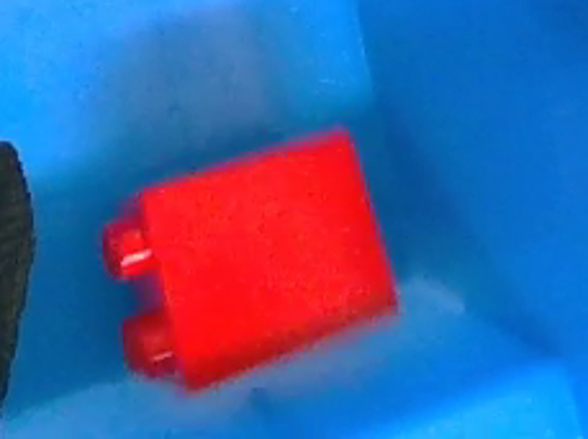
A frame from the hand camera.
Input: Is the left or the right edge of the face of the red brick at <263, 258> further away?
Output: the right edge
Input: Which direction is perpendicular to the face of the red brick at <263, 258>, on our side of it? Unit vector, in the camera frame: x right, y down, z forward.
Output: (0.28, 0.07, -0.96)
